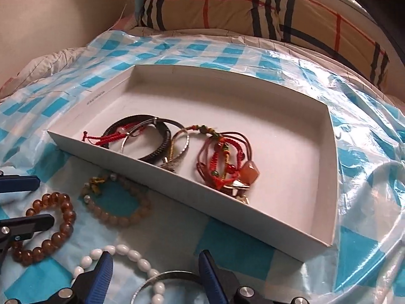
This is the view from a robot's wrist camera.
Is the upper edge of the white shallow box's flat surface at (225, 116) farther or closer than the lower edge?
Farther.

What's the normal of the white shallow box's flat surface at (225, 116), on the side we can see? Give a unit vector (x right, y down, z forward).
x=-0.01, y=-0.70, z=-0.71

